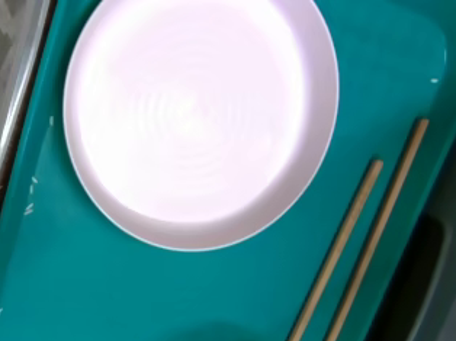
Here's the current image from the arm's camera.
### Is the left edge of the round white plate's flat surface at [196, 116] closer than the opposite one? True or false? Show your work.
Normal (right, down, forward): (0.51, 0.05, -0.86)
Result: true

